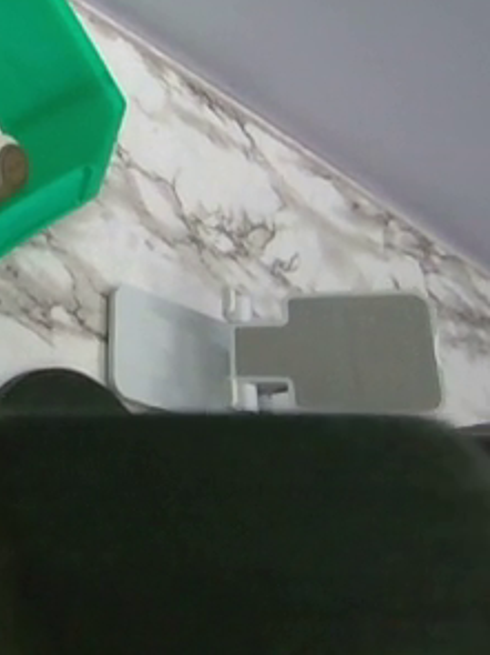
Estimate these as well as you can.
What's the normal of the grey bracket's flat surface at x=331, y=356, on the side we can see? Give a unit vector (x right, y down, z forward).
x=-0.22, y=-0.22, z=-0.95
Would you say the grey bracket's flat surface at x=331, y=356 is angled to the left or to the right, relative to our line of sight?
Left
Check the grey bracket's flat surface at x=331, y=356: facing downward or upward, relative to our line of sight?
Up
